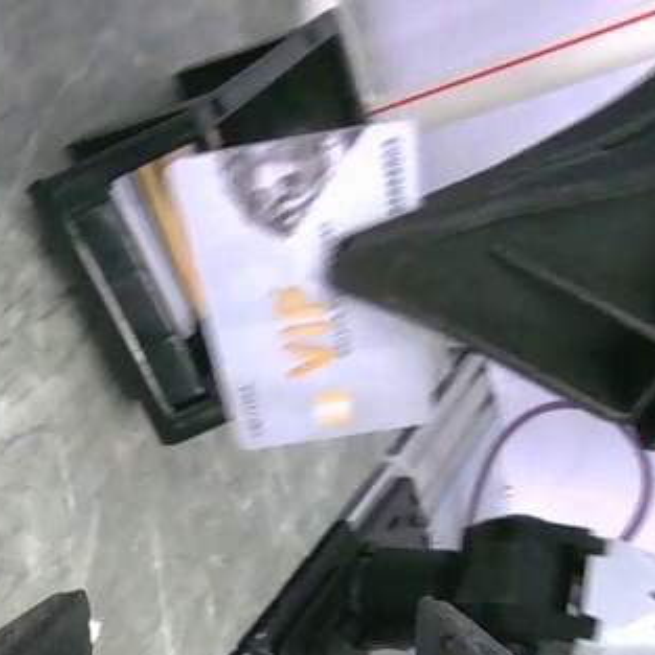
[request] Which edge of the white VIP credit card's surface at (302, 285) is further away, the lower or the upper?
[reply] The lower edge
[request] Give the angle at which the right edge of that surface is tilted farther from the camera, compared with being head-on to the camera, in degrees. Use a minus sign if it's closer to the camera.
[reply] 2
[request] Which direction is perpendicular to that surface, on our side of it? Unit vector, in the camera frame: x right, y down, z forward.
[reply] [0.06, 0.42, -0.91]
